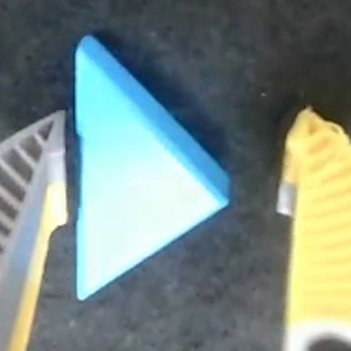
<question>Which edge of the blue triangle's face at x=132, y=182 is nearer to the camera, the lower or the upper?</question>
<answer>the upper edge</answer>
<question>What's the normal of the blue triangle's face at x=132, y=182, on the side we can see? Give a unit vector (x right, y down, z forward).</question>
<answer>(-0.05, 0.57, -0.82)</answer>
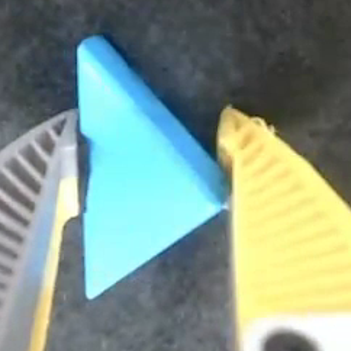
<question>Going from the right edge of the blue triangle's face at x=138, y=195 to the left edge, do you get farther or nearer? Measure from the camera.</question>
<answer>farther</answer>
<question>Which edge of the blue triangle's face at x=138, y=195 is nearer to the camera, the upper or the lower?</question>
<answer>the upper edge</answer>
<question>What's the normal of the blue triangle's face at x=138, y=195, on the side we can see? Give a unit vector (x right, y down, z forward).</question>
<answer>(-0.19, 0.57, -0.80)</answer>
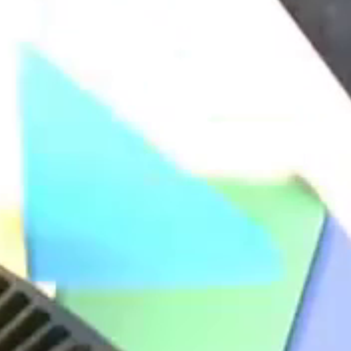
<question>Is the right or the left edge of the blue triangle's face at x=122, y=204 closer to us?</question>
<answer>the left edge</answer>
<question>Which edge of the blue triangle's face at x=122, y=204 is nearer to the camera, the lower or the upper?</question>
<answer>the upper edge</answer>
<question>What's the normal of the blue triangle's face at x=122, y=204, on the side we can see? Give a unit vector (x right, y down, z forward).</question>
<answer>(0.18, 0.43, -0.88)</answer>
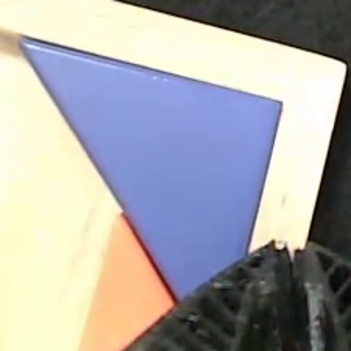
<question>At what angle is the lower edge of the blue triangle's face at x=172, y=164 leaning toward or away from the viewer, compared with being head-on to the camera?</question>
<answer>2° toward the viewer</answer>
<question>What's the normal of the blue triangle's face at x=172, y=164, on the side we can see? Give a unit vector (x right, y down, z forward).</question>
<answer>(-0.16, -0.02, -0.99)</answer>
